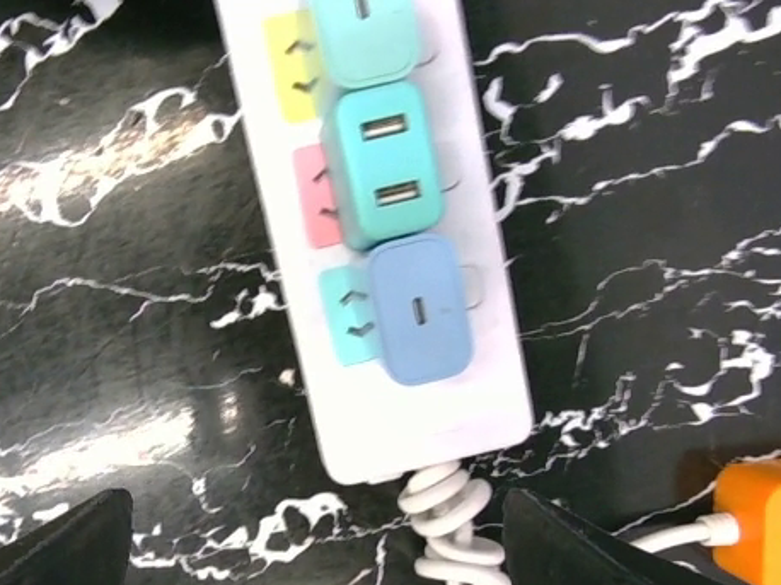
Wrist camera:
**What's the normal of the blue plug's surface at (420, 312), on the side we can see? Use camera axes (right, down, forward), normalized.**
[0.15, 0.03, -0.99]

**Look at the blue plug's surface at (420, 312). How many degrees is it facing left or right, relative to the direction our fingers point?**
4° right

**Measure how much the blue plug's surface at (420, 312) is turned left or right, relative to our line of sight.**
11° right

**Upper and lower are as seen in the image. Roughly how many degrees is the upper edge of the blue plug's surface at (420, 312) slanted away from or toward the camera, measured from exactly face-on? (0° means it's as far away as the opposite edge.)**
4° toward the camera

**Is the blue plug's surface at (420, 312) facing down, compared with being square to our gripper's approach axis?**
no

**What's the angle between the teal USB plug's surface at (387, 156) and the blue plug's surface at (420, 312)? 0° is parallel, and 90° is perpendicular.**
3°

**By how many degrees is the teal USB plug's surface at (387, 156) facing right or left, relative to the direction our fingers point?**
4° right

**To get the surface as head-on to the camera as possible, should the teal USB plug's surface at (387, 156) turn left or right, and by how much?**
turn it 9° left

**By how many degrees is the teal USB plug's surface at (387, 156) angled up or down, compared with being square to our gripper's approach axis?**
40° up

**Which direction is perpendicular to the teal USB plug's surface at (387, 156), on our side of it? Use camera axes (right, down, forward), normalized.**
[0.16, -0.02, -0.99]

